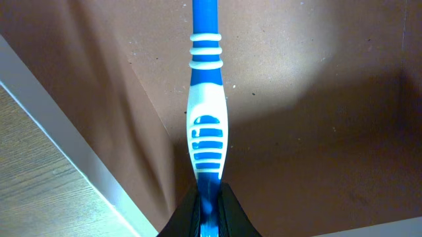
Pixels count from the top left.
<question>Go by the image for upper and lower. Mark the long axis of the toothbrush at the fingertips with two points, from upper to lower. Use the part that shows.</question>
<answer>(204, 0) and (210, 236)</answer>
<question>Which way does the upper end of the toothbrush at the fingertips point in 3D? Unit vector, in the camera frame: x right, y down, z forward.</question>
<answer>x=-0.02, y=-0.98, z=-0.19</answer>
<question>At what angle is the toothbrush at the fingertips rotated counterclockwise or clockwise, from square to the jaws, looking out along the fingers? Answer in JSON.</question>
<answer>{"direction": "counterclockwise", "degrees": 2}</answer>
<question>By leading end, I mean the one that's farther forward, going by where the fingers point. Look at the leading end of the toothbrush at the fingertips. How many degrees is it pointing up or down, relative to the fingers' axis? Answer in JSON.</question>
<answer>{"direction": "up", "degrees": 75}</answer>
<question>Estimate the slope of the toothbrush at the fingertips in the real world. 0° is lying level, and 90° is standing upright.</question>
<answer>19 deg</answer>
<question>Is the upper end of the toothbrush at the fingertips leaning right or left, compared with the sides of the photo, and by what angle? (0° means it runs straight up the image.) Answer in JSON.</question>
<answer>{"direction": "left", "degrees": 1}</answer>
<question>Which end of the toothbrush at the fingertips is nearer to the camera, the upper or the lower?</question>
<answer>upper</answer>
